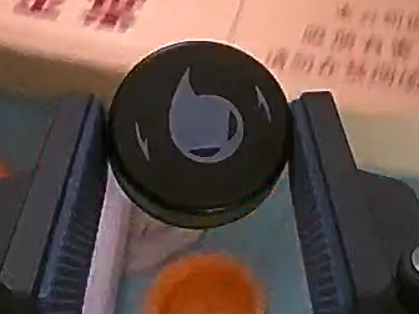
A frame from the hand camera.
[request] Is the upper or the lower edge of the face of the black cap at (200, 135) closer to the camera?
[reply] The lower edge
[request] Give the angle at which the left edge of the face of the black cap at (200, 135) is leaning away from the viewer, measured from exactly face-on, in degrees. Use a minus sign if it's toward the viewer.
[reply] -2
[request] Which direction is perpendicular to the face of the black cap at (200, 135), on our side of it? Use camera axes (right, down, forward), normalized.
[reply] (0.04, -0.30, -0.95)
